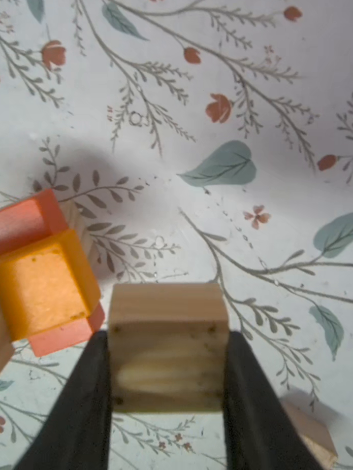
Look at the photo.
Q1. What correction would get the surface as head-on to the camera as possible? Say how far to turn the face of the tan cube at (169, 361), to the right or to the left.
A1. Turn it 1 degree left

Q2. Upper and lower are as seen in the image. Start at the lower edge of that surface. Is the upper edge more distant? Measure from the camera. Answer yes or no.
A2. No

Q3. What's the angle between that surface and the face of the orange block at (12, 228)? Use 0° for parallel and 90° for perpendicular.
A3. 7 degrees

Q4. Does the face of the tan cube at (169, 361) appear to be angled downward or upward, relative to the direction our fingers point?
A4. Up

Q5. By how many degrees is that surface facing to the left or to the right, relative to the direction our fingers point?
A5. 0 degrees

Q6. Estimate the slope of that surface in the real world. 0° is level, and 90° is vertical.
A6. 8 degrees

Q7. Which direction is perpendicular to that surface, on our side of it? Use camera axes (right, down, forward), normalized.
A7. (0.04, 0.27, -0.96)

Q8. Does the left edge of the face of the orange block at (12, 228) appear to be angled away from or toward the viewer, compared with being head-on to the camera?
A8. Away

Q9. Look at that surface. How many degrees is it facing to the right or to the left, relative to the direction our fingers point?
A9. 7 degrees left

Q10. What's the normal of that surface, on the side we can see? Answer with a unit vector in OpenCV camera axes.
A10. (-0.08, 0.32, -0.94)

